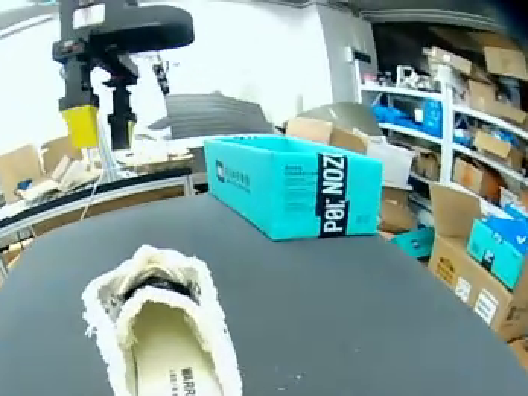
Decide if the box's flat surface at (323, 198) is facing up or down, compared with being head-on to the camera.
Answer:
Down
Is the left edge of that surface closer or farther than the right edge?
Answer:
Closer
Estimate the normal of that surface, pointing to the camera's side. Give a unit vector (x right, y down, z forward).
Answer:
(0.43, 0.22, -0.88)
